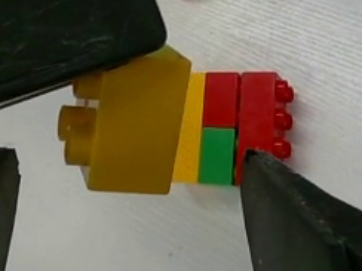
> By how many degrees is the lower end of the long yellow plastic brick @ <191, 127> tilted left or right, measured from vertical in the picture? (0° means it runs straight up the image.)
left by 7 deg
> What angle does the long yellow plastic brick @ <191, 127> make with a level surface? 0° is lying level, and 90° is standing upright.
0 deg
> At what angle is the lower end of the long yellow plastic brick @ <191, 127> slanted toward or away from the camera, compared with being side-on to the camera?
toward by 7 deg
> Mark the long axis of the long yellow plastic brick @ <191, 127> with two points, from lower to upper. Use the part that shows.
<184, 183> and <198, 72>
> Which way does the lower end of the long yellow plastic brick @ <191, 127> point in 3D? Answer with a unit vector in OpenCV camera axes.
[-0.13, 0.98, -0.11]
